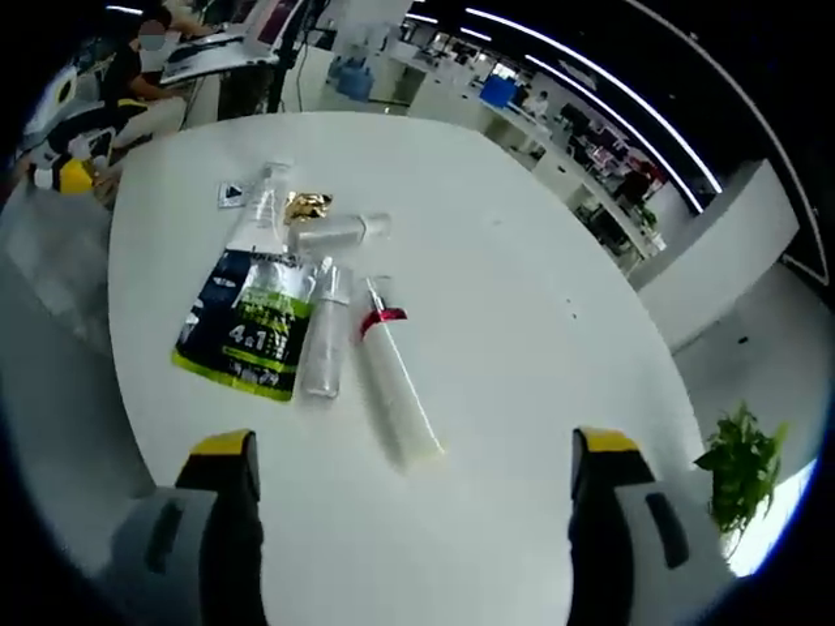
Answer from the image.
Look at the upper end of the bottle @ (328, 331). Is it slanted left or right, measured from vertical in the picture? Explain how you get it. Ends: upper (340, 266); lower (320, 396)
Result: Right
